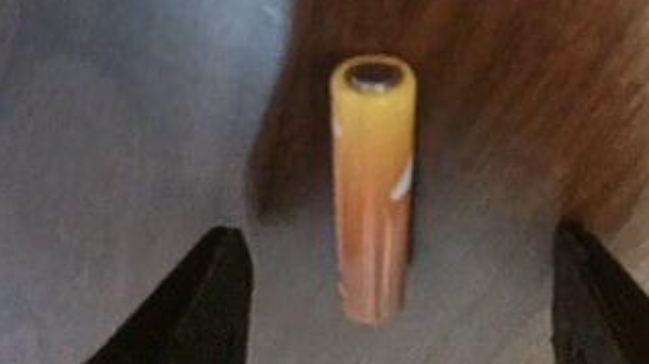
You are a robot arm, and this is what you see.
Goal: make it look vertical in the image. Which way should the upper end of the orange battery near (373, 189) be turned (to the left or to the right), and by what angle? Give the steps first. Ends: upper (373, 54); lower (374, 324)
Result: 0°.
